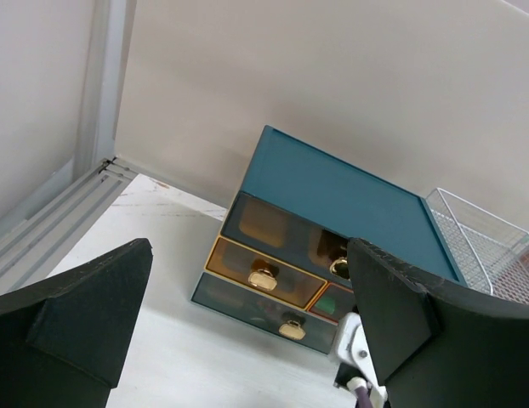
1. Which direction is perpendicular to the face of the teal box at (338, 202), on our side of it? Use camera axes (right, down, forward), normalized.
[0.39, -0.74, -0.54]
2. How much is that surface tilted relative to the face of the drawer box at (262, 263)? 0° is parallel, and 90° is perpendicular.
90 degrees
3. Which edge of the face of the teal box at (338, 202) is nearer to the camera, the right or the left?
left
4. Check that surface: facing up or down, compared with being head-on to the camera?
up
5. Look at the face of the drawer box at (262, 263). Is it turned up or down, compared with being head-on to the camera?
down
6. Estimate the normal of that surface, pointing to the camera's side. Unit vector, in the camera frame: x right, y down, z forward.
[-0.13, 0.53, -0.84]
